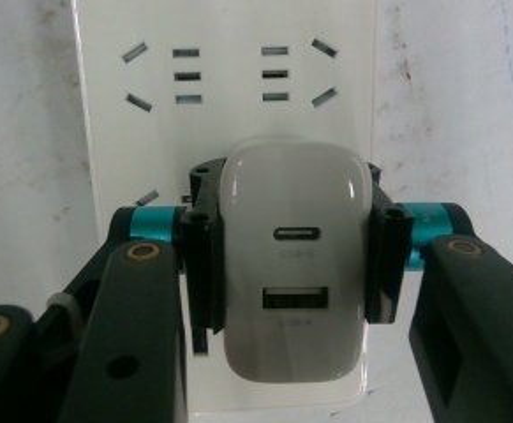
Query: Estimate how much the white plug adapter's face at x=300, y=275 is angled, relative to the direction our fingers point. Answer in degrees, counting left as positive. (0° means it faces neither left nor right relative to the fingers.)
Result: 0
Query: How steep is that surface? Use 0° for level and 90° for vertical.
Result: 2 degrees.
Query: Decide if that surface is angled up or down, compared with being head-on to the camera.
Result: Down.
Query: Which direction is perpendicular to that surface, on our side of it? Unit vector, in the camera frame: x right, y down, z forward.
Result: (0.02, 0.19, -0.98)
